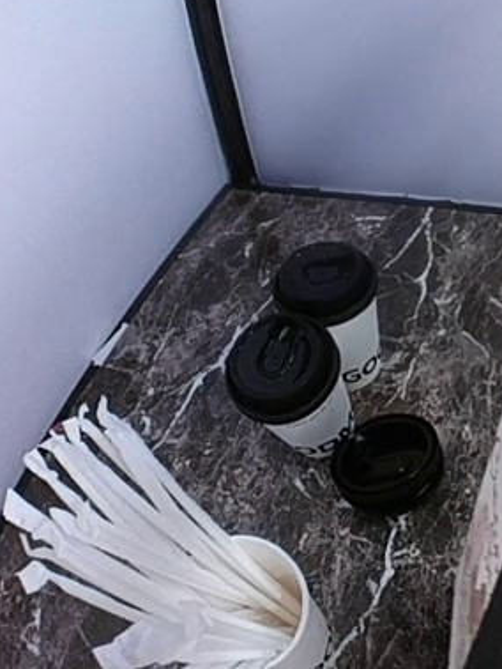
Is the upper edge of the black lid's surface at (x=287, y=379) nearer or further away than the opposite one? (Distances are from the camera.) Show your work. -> Normal (right, down, forward): (-0.36, -0.54, -0.76)
Result: further away
